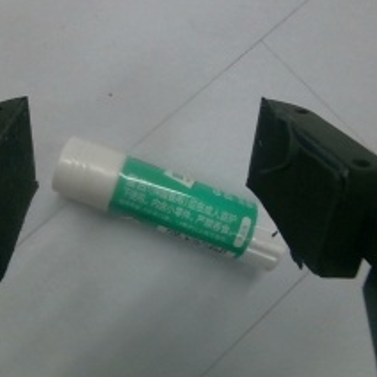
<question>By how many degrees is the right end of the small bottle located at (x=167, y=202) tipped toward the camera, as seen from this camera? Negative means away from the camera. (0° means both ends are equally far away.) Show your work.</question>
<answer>Ends: right (x=286, y=247); left (x=58, y=160)
Axis, left to right (right, down, forward): x=0.93, y=0.35, z=0.12
Result: -5</answer>
